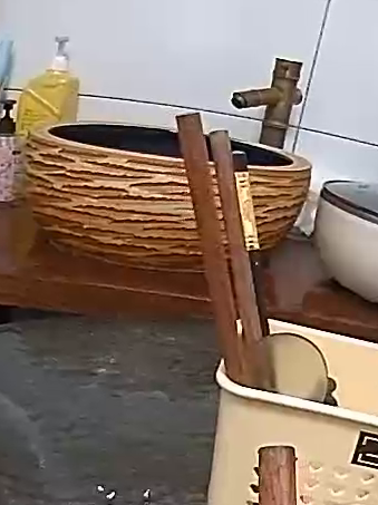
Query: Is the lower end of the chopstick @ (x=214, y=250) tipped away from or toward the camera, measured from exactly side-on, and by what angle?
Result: 16 degrees away from the camera
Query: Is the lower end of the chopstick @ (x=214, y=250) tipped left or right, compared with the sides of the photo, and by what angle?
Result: 11 degrees right
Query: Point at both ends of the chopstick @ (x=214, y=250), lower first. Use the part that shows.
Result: (x=240, y=389) and (x=188, y=113)
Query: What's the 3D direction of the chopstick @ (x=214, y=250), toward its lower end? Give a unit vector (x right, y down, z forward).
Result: [0.20, 0.95, 0.26]
